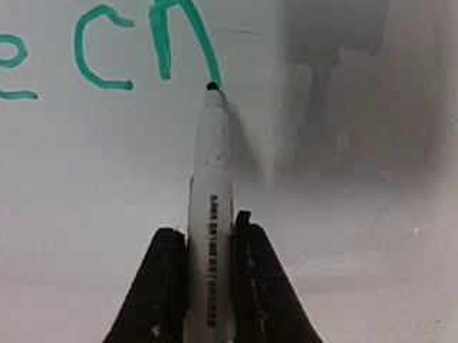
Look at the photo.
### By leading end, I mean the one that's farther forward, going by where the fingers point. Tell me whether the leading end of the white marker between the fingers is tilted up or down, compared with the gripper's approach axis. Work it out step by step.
Ends: upper x=214, y=83; lower x=208, y=342
Axis, lower to upper (right, down, forward): (-0.02, -0.62, 0.79)
Fingers: (-0.04, -0.72, 0.69)
Result: Down

